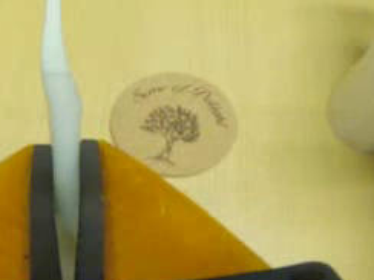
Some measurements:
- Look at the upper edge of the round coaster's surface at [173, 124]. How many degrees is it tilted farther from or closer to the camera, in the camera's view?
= 24° farther
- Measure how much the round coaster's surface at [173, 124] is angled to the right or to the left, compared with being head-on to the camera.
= 9° right
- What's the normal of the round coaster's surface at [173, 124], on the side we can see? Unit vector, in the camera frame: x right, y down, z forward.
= [0.17, -0.37, -0.91]
